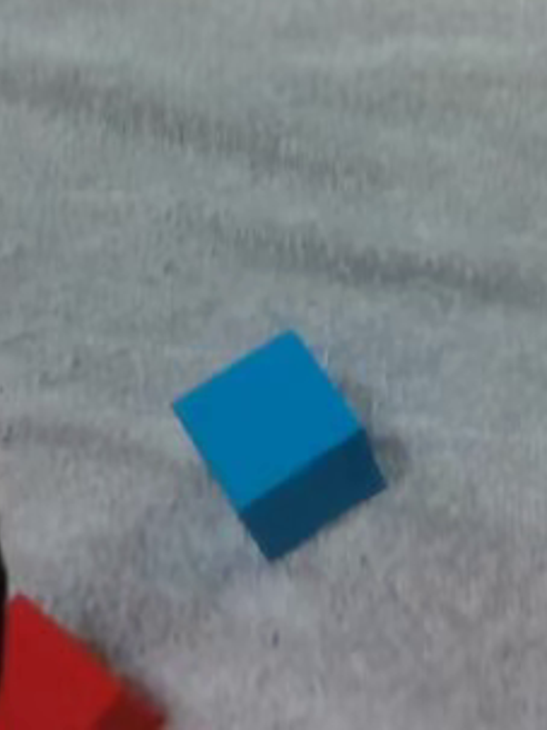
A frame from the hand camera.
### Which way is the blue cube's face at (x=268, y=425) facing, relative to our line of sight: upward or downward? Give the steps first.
Normal (right, down, forward): (-0.22, -0.44, -0.87)
Result: up

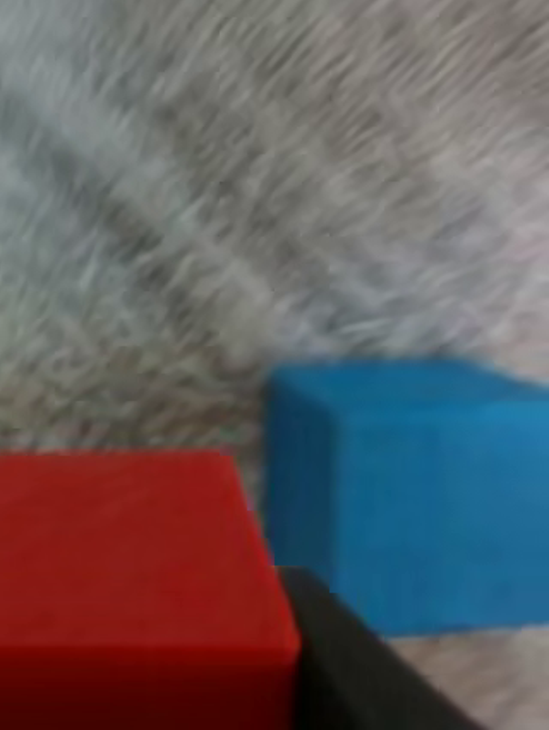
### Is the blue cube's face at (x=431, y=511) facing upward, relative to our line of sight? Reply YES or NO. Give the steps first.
Normal (right, down, forward): (0.28, 0.21, -0.94)
Result: NO

